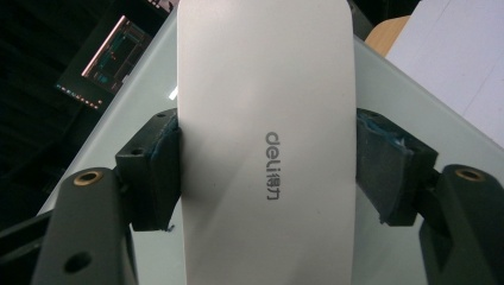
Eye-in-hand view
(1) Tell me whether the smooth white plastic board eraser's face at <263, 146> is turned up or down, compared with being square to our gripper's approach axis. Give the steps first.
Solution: Normal (right, down, forward): (0.02, 0.05, -1.00)
Fingers: (0.00, -0.30, 0.95)
Result: up
